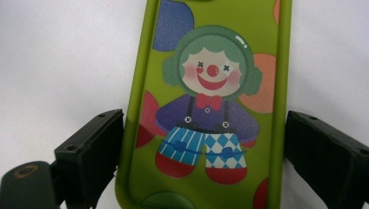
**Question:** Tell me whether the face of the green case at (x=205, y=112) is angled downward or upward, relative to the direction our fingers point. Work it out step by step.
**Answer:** Normal (right, down, forward): (-0.02, -0.15, -0.99)
Fingers: (0.00, -0.29, 0.96)
Result: upward

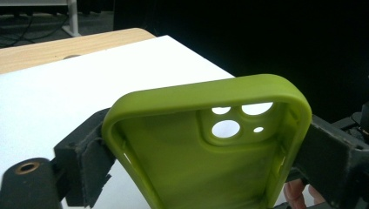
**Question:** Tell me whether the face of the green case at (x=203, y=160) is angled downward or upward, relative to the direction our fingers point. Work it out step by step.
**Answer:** Normal (right, down, forward): (0.04, 0.52, -0.85)
Fingers: (0.00, -0.32, 0.95)
Result: downward

